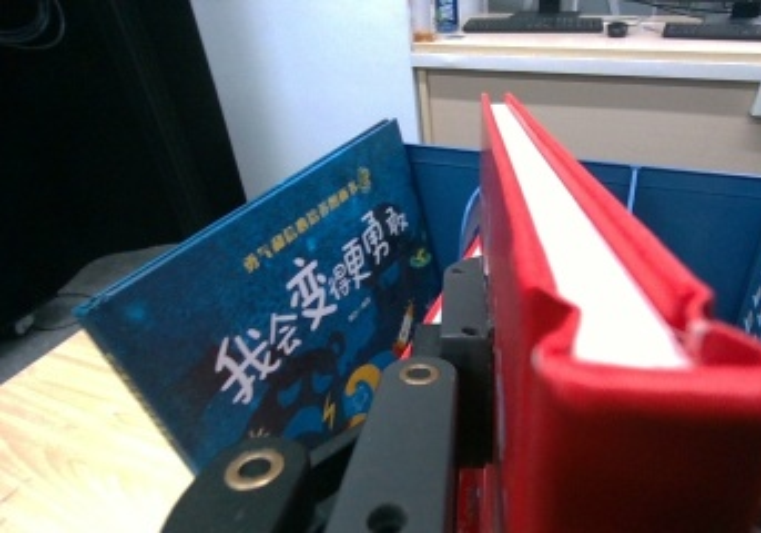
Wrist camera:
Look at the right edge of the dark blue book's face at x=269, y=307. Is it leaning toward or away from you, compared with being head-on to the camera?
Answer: Away
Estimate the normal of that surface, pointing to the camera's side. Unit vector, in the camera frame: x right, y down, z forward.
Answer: (0.82, 0.06, -0.57)
